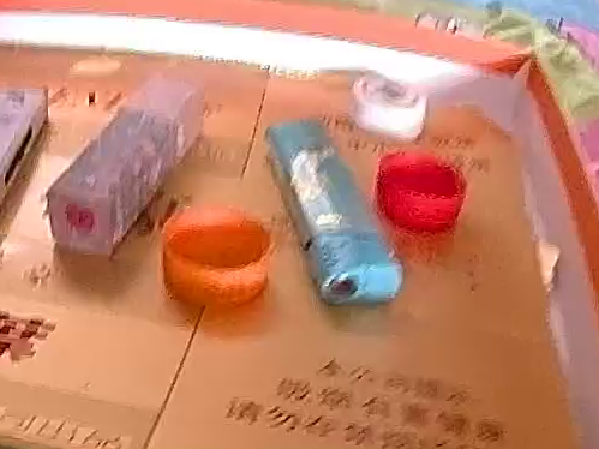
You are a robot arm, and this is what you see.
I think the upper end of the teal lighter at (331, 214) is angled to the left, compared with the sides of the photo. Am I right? Yes
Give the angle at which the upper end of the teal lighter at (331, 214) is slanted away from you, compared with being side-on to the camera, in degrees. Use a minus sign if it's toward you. 50
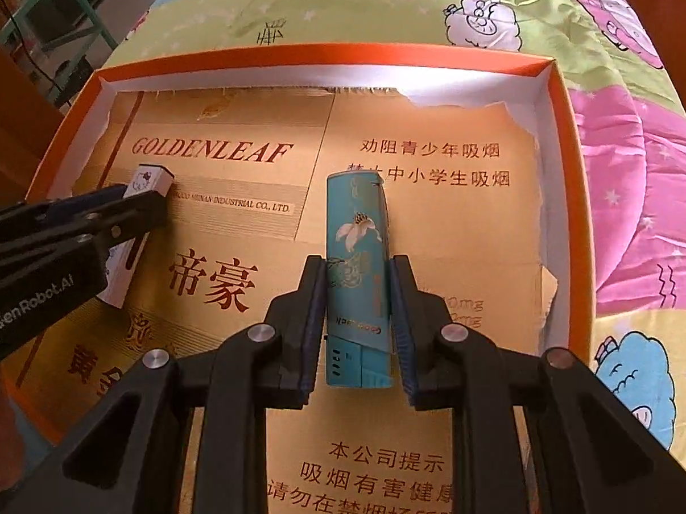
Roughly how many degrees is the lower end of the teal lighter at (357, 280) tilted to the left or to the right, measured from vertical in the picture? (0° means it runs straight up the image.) 2° right
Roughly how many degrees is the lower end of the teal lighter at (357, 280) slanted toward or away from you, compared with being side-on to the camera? 13° toward
